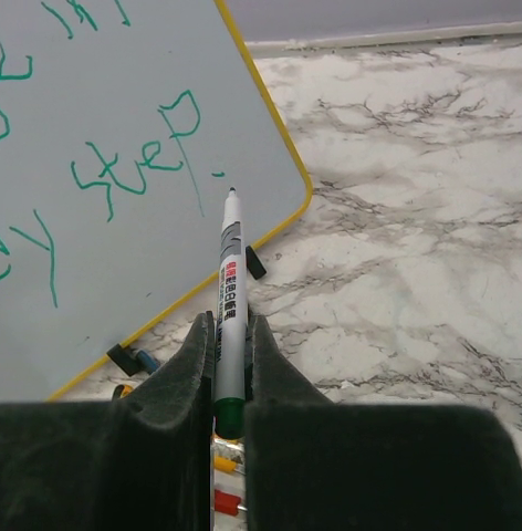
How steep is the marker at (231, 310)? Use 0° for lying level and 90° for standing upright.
25 degrees
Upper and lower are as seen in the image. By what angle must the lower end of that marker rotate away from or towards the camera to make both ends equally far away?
turn it 56 degrees away from the camera
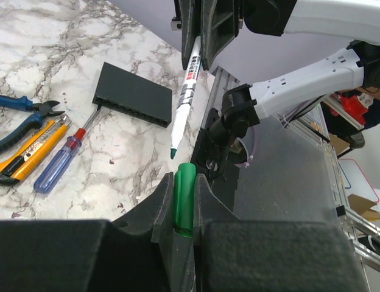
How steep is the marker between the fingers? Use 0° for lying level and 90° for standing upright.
9 degrees
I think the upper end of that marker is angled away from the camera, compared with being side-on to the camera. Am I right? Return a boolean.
true
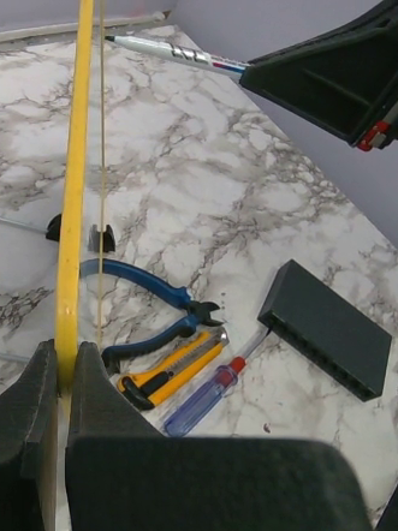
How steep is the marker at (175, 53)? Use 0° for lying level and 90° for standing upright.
12 degrees
